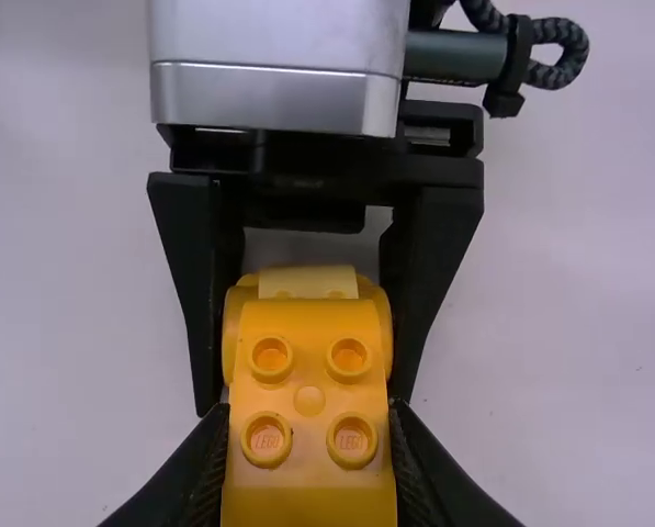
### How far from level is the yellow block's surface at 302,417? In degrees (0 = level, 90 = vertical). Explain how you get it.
Normal (right, down, forward): [0.03, -0.54, -0.84]
Up: [0.10, -0.55, -0.83]
Result: 4 deg.

